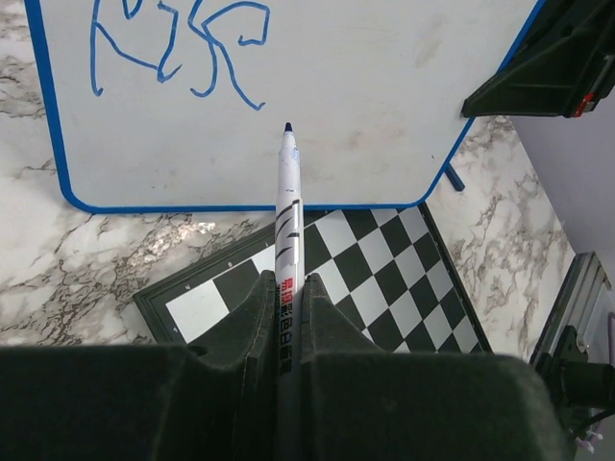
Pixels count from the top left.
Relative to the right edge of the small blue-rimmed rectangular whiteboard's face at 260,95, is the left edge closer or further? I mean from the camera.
Closer.
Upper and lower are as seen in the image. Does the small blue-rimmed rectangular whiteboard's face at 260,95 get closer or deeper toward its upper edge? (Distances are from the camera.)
Closer.
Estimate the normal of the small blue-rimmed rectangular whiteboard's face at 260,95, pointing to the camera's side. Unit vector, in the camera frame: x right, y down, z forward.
(0.34, 0.67, -0.66)
